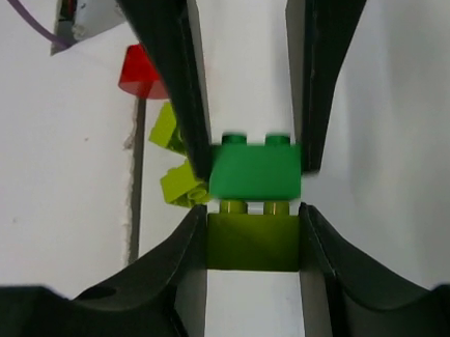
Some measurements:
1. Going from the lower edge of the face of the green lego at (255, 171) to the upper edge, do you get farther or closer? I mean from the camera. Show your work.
Normal (right, down, forward): (-0.11, -0.16, -0.98)
Result: Farther.
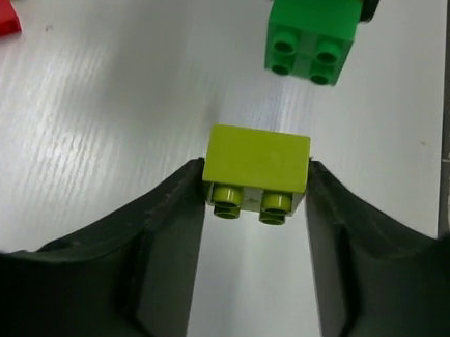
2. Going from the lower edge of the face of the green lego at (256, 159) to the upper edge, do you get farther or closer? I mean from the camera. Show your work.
Normal (right, down, forward): (-0.04, -0.24, -0.97)
Result: Farther.
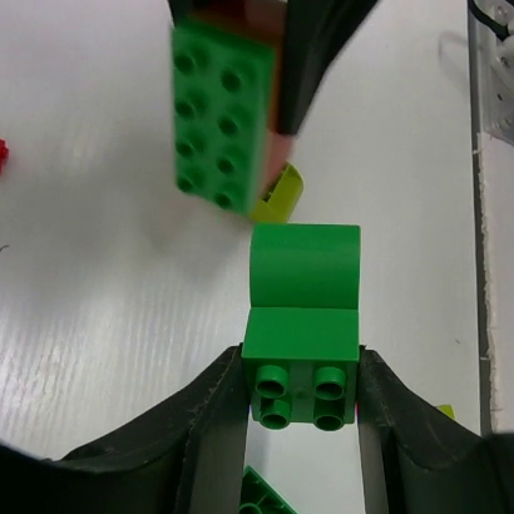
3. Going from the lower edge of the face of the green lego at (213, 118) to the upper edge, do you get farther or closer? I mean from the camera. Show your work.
Normal (right, down, forward): (-0.34, 0.65, -0.68)
Result: Closer.
